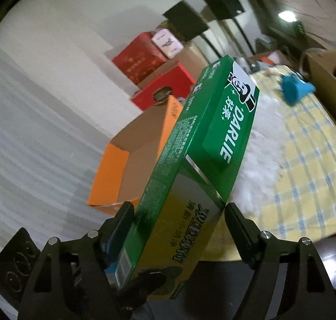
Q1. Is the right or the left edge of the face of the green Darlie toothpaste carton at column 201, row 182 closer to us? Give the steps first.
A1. Normal (right, down, forward): (0.41, 0.04, -0.91)
Result: left

